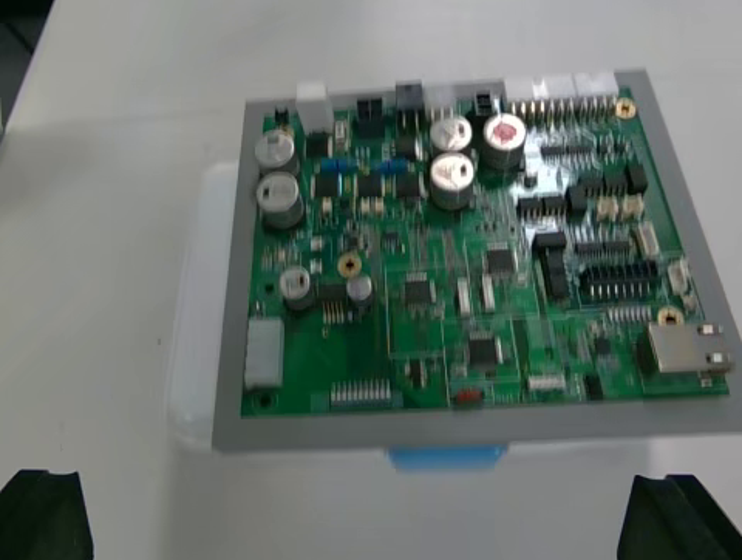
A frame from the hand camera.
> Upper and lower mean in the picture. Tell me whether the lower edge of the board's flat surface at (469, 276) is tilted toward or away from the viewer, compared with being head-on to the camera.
toward
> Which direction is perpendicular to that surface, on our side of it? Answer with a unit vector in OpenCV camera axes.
(-0.10, -0.38, -0.92)
